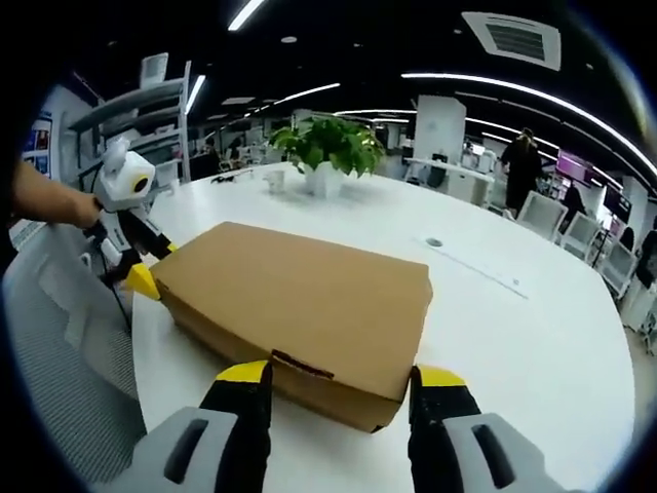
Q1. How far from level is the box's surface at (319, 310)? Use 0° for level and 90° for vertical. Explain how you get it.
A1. Normal (right, down, forward): (-0.01, -0.88, -0.47)
Up: (0.01, -0.88, -0.47)
Result: 1°

